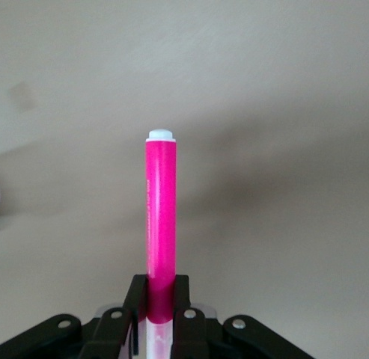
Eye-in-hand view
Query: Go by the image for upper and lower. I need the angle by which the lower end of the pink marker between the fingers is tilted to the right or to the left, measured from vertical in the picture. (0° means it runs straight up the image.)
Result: 1° to the left.
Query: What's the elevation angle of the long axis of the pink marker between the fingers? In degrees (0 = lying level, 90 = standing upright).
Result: 15°.
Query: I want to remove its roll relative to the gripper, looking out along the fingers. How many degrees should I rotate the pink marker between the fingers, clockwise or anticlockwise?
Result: Turn it 2° anticlockwise.
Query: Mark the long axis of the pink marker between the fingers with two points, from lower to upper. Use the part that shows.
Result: (159, 358) and (163, 129)
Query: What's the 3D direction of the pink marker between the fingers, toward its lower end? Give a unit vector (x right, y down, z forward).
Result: [-0.02, 1.00, 0.05]
